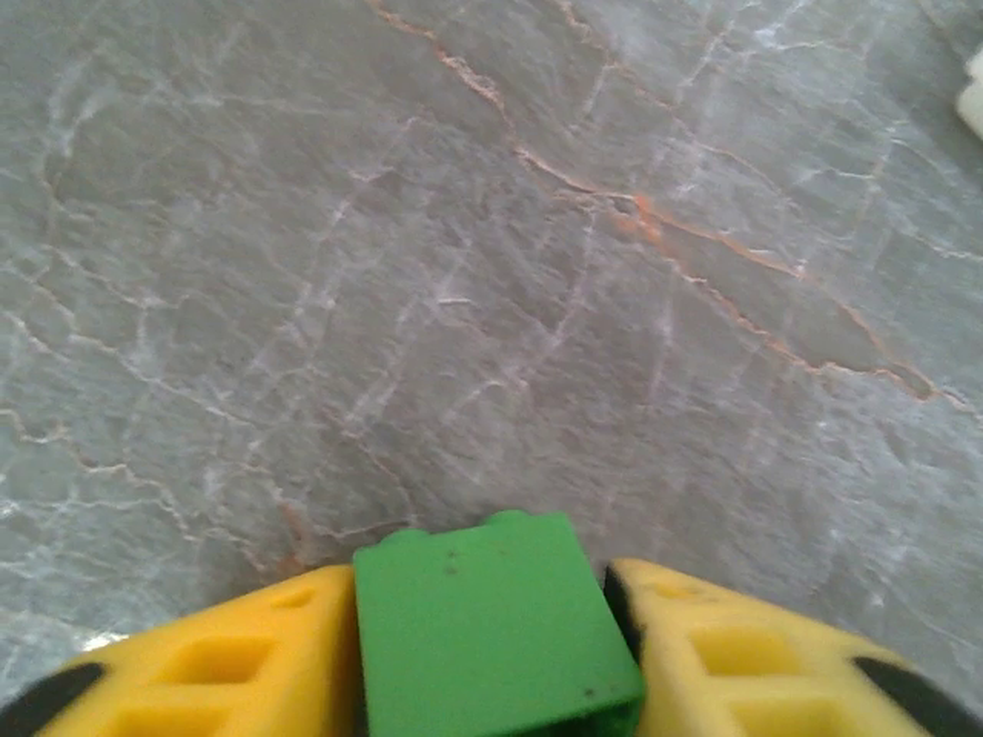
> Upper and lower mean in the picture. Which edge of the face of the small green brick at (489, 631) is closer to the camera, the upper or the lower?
lower
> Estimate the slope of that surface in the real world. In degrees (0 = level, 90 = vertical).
37 deg
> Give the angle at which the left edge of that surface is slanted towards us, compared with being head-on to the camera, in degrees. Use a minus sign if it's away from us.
5
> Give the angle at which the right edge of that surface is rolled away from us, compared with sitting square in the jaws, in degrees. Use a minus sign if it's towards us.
6
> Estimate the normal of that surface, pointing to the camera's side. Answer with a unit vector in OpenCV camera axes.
[0.09, -0.74, -0.67]
